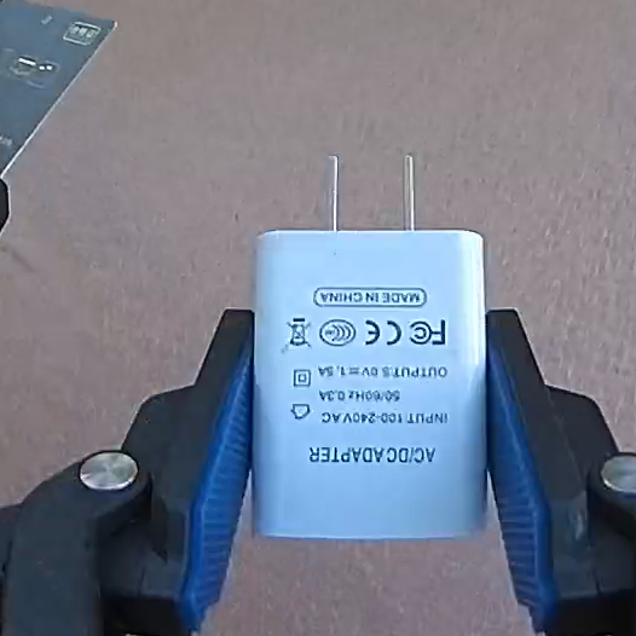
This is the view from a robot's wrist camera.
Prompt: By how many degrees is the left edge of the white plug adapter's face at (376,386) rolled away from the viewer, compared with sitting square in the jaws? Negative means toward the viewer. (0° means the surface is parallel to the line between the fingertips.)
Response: 0

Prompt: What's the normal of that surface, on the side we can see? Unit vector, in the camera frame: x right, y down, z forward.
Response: x=-0.06, y=-0.20, z=-0.98

